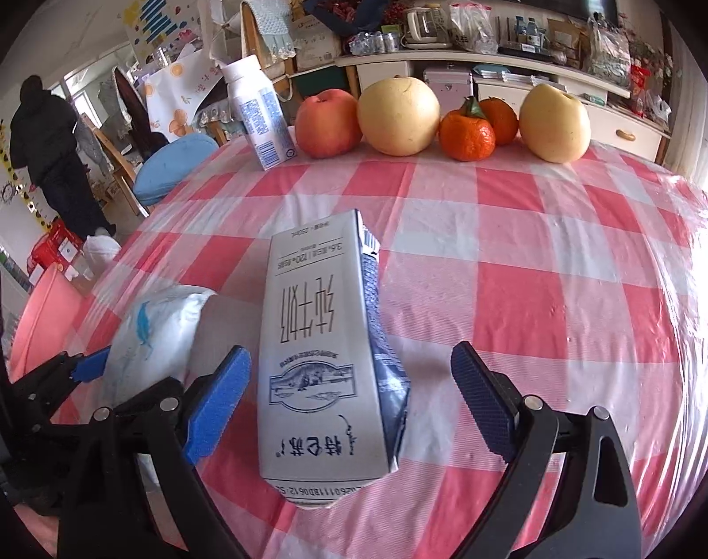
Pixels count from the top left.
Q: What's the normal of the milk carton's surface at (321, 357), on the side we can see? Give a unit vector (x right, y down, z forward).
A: x=-0.30, y=-0.52, z=-0.80
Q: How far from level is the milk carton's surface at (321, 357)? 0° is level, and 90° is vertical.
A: 7°
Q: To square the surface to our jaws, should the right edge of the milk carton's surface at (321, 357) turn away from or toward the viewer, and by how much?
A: turn it 19° away from the viewer
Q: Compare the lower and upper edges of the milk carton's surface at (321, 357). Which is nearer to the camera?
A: lower
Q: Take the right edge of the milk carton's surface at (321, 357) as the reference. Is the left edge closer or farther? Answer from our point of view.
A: farther
